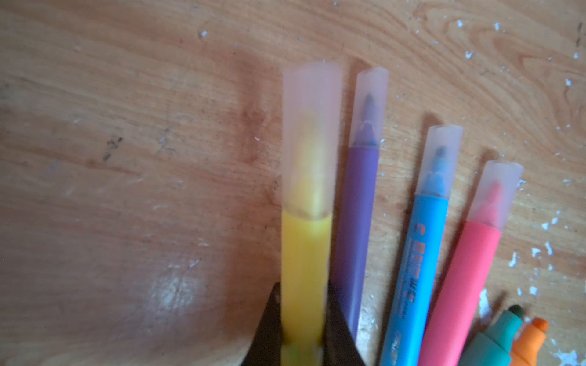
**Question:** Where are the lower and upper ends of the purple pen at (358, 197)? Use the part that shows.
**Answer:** (339, 334) and (376, 67)

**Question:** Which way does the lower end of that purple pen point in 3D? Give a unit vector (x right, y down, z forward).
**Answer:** x=-0.16, y=0.99, z=-0.03

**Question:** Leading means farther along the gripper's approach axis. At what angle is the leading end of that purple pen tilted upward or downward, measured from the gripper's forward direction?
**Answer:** 60° upward

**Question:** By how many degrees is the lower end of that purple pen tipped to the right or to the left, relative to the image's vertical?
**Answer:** 8° to the left

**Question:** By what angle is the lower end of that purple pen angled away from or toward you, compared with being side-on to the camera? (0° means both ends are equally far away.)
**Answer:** 1° toward me

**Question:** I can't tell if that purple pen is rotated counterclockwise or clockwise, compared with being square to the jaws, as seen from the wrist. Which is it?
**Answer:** clockwise

